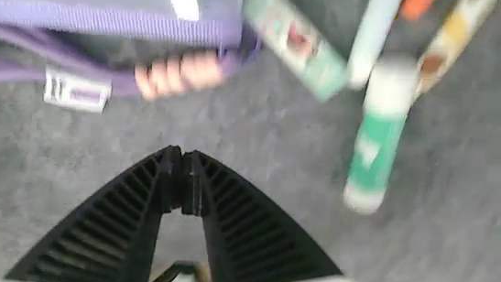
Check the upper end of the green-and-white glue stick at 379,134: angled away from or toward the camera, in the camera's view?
Toward
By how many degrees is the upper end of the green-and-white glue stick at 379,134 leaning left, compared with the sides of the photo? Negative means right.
-14
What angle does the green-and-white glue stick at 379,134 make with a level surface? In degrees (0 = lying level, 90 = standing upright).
1 degree
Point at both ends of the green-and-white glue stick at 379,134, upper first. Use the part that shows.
398,56 and 360,212
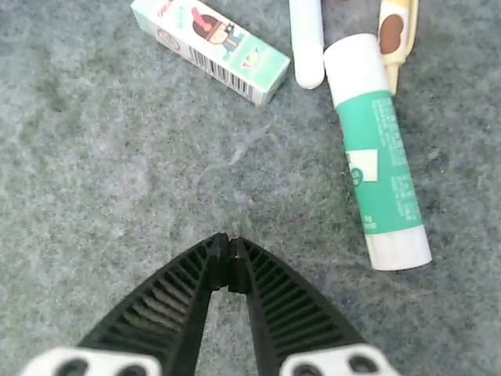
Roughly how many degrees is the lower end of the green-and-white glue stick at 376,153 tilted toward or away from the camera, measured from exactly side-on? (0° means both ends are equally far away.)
6 degrees toward
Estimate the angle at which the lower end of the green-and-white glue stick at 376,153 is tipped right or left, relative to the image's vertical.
15 degrees right
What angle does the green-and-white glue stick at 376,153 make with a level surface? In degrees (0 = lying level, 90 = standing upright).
2 degrees
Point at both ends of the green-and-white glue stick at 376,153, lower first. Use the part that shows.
407,268 and 346,38
